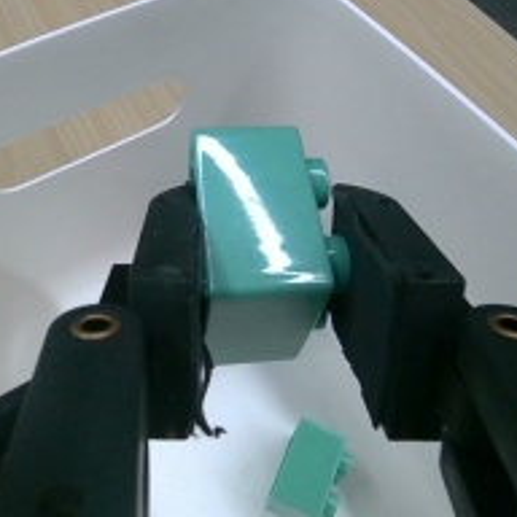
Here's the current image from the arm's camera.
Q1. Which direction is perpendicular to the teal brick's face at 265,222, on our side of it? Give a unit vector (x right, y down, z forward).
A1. [0.11, -0.45, -0.89]

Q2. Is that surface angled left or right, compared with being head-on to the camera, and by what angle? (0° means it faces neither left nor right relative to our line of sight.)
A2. 8° right.

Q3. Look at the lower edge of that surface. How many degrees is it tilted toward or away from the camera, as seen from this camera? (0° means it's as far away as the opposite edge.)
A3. 31° toward.

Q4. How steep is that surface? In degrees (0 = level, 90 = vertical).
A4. 2°.

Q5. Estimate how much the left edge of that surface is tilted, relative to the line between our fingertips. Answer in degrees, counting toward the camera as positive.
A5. 2

